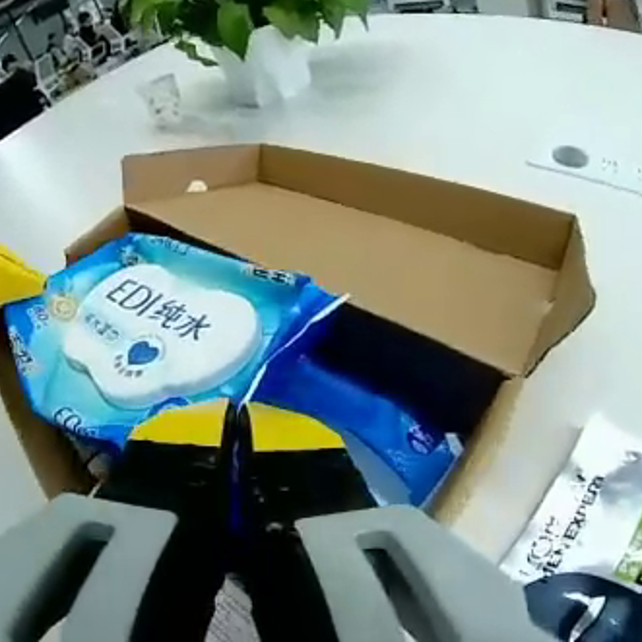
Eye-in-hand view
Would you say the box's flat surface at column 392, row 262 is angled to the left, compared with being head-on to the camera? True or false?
false

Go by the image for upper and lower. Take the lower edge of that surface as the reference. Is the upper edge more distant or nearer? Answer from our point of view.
more distant

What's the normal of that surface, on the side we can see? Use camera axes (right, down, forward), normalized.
(0.13, -0.86, -0.49)

